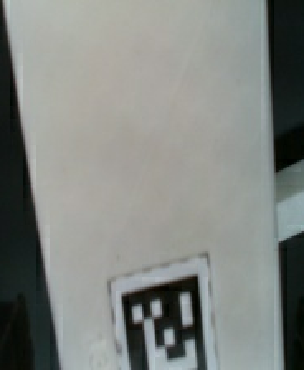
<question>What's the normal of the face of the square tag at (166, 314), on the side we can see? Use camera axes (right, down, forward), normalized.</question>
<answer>[-0.06, 0.35, -0.94]</answer>
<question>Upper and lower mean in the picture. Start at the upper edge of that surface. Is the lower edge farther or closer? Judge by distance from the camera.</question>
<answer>Farther</answer>
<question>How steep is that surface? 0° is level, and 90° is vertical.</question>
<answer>3 degrees</answer>
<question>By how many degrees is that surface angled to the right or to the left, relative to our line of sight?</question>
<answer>To the left by 1 degree</answer>
